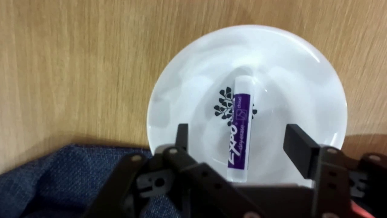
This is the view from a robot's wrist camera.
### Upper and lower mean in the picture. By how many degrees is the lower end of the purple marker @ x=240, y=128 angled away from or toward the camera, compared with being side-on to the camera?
5° toward the camera.

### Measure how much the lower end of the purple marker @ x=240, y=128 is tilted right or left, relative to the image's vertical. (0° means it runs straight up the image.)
3° left.

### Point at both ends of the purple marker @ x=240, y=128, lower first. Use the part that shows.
x=237, y=182 and x=244, y=75

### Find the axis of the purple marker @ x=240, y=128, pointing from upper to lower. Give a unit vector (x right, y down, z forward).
(-0.09, 0.98, -0.15)

